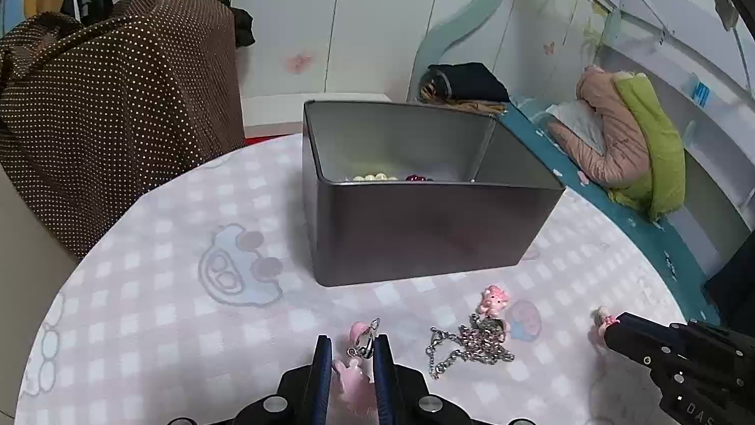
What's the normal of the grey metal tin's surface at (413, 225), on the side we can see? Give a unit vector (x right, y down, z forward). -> [0.24, 0.66, -0.71]
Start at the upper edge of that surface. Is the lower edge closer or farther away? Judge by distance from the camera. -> Farther away.
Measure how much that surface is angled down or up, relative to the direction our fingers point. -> 37 degrees down.
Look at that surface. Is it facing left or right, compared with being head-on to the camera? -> Right.
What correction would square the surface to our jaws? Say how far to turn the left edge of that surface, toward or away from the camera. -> Turn it 11 degrees away from the camera.
